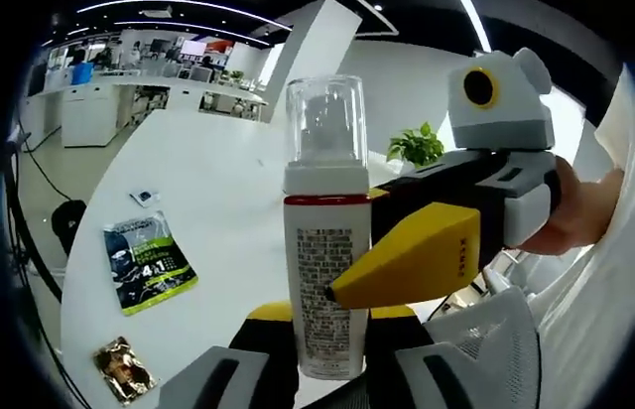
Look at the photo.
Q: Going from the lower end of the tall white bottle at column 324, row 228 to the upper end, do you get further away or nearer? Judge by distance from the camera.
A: Nearer
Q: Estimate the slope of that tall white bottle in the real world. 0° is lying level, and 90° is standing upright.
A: 59°
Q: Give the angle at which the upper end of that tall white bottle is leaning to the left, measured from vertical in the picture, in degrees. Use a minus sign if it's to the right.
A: -1
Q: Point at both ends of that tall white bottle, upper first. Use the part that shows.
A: column 327, row 75 and column 321, row 379
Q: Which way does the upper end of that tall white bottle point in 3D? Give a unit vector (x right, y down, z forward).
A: (0.02, -1.00, -0.07)
